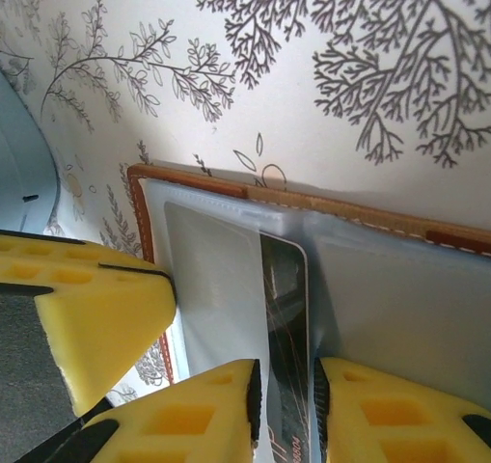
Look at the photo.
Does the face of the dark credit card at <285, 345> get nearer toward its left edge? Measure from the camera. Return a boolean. false
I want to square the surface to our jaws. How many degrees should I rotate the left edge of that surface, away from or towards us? turn it 43 deg towards us
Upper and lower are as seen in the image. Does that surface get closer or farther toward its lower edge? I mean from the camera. farther
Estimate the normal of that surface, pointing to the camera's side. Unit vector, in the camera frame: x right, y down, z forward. (-0.74, 0.29, -0.60)
